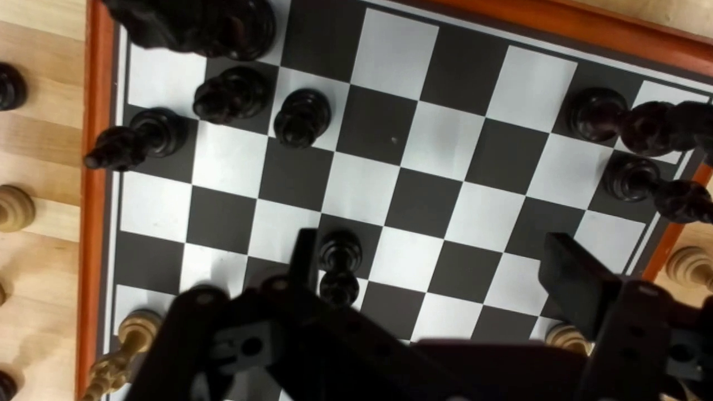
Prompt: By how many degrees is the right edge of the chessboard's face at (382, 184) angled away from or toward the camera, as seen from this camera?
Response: away from the camera by 4 degrees

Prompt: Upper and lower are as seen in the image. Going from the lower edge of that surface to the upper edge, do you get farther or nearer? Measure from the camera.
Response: nearer

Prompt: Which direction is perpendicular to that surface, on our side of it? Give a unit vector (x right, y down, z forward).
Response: x=0.00, y=0.32, z=-0.95

